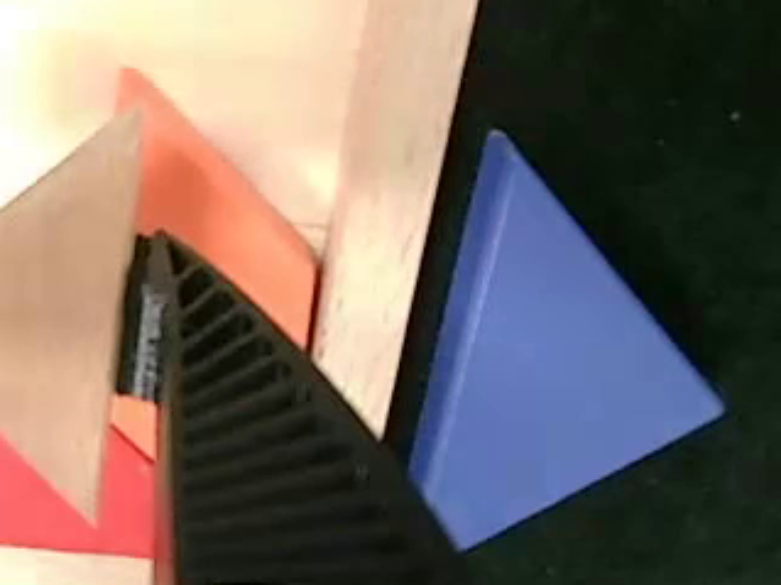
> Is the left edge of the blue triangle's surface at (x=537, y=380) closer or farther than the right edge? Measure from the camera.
Closer
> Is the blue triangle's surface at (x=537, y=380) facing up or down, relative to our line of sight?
Down
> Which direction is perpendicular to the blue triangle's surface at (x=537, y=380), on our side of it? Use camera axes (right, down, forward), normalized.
x=0.16, y=0.50, z=-0.85
